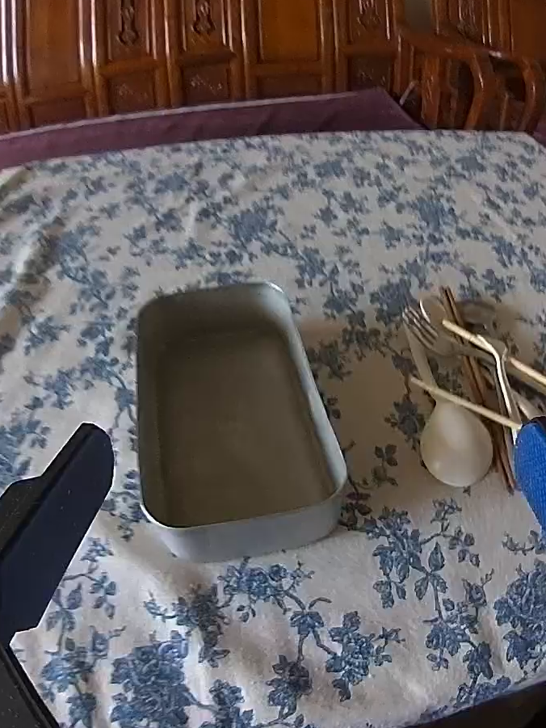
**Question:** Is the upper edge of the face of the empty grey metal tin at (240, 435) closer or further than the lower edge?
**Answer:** Further.

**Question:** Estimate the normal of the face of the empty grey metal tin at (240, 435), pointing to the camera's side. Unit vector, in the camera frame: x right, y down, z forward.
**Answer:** [-0.05, -0.67, -0.74]

